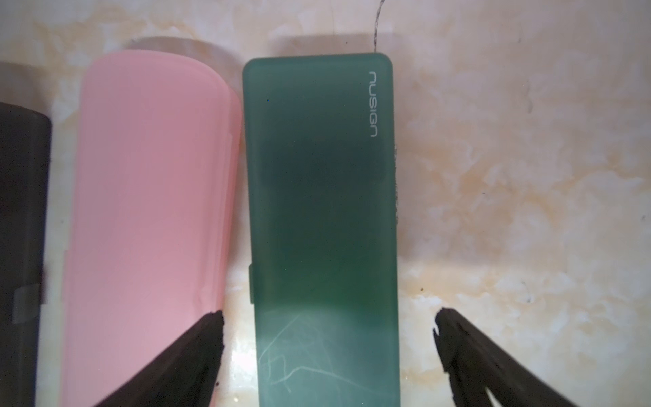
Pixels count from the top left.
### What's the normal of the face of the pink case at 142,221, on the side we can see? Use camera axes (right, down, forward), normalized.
x=0.00, y=0.05, z=-1.00

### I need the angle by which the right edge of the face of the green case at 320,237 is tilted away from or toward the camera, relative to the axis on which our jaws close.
Toward by 1°

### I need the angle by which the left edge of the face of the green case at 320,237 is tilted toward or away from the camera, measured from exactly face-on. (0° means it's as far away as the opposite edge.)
Away by 3°

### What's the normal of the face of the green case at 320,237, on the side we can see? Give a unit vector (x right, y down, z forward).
x=-0.02, y=0.06, z=-1.00

